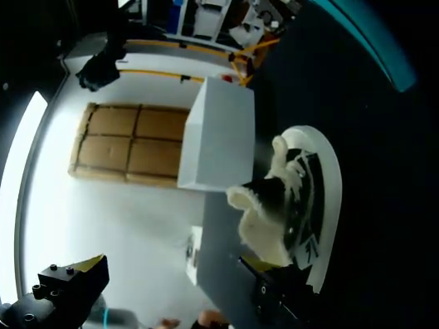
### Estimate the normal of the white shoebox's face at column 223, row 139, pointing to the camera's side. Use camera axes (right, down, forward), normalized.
[0.35, -0.14, -0.93]

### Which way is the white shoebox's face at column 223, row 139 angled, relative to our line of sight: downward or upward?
up

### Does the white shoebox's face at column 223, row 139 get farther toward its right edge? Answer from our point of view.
yes

